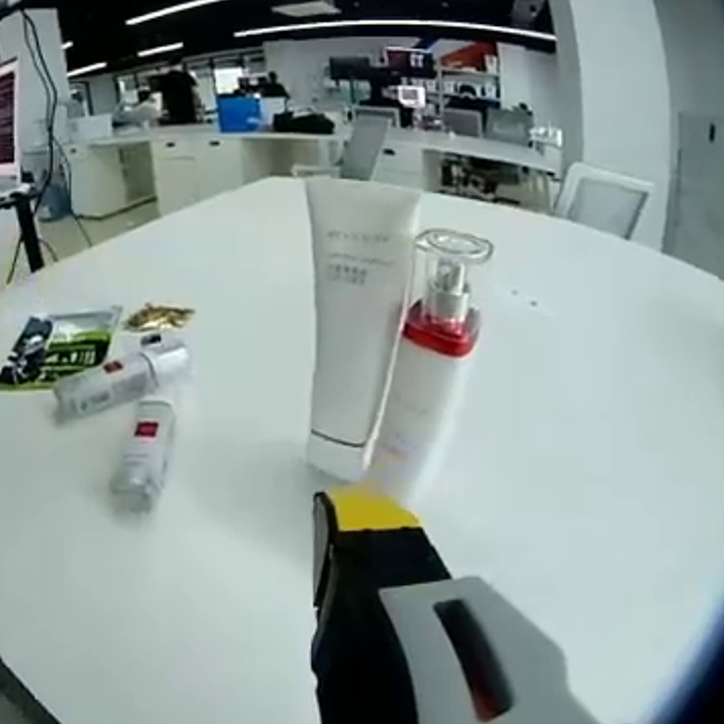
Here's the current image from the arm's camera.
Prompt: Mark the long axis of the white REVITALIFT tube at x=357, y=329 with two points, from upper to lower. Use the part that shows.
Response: x=360, y=178 and x=334, y=477

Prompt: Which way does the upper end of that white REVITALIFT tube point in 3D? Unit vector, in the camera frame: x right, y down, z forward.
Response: x=0.10, y=-0.86, z=-0.50

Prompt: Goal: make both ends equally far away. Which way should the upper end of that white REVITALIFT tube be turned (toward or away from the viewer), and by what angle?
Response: turn it away from the viewer by 29°

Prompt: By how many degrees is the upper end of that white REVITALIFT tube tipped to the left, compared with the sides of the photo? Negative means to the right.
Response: -5

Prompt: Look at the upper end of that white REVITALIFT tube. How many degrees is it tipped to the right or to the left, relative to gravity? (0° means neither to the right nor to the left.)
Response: to the left by 2°

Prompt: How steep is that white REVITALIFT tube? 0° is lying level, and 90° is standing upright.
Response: 86°

